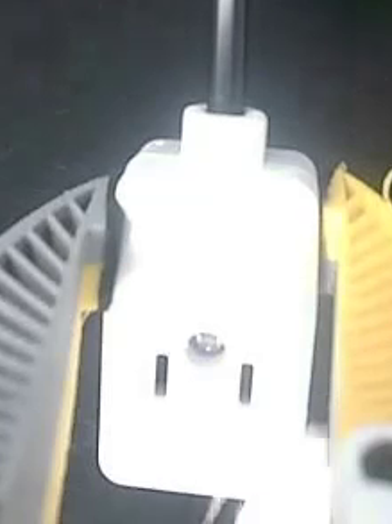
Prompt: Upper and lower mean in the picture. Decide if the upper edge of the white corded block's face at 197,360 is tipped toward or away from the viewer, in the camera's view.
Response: toward

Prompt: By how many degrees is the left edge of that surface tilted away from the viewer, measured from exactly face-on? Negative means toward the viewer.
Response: 4

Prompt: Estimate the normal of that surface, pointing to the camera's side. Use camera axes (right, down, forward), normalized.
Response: [-0.07, 0.36, -0.93]

